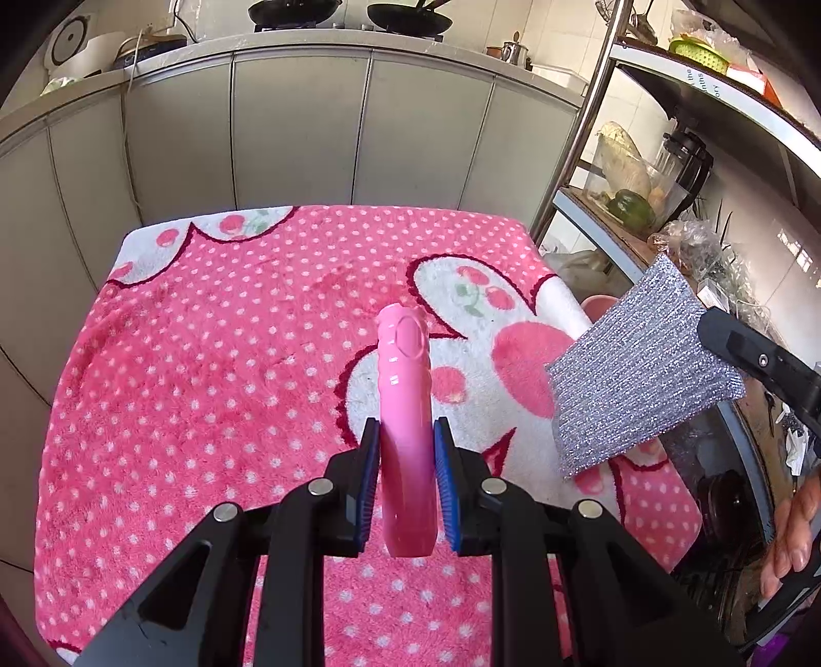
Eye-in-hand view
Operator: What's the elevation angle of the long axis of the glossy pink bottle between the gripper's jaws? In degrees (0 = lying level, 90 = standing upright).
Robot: 12°.
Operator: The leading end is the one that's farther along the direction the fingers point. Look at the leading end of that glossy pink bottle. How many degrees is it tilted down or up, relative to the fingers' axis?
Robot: 47° up.
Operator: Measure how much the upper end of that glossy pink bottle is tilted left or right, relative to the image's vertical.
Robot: 3° left.
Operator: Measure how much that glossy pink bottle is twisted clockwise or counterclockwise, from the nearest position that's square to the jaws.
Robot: 4° counterclockwise.
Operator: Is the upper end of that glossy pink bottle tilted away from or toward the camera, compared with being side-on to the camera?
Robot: Away.
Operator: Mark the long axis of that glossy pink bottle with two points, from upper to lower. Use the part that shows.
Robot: (400, 303) and (412, 556)
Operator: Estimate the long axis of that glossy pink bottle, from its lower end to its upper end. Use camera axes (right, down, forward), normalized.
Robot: x=-0.05, y=-0.86, z=0.50
